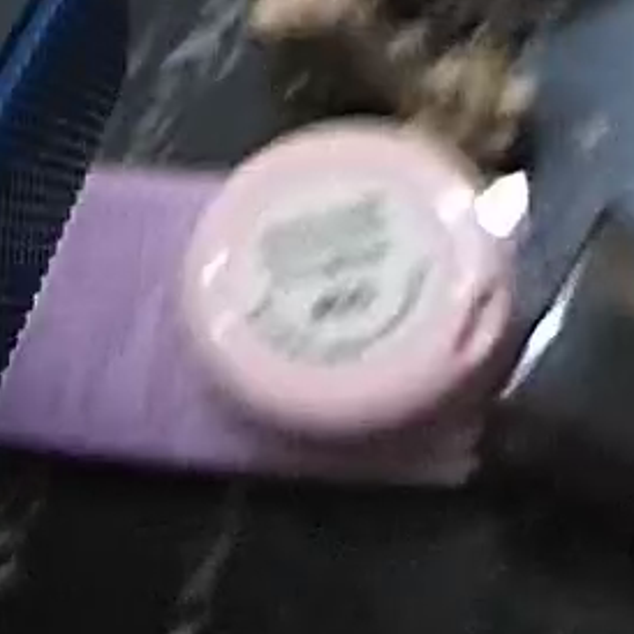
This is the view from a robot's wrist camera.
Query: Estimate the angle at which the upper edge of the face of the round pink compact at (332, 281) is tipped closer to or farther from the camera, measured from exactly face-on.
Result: 18 degrees farther
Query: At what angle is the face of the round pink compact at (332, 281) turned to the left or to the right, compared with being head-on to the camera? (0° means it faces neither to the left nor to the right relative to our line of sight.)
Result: 16 degrees left
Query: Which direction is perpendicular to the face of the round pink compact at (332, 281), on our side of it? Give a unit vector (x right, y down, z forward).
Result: x=-0.27, y=-0.28, z=-0.92
